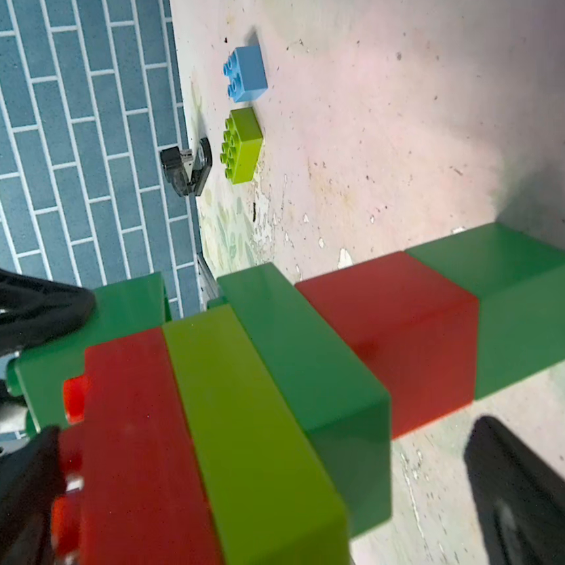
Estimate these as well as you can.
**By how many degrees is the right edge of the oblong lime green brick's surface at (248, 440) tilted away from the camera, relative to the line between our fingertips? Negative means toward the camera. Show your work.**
Normal (right, down, forward): x=-0.06, y=-0.84, z=-0.54
Line between the fingertips: x=1.00, y=0.00, z=0.05
Result: -5

